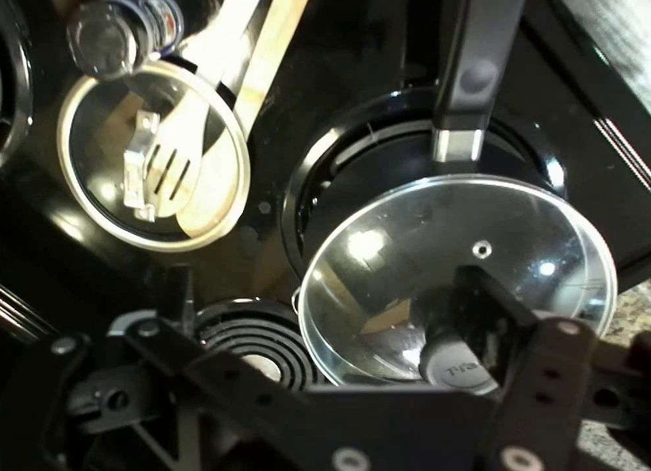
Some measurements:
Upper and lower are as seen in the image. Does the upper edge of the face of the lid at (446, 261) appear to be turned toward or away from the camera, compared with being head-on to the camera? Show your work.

Normal (right, down, forward): (-0.05, 0.51, -0.86)
Result: Toward.

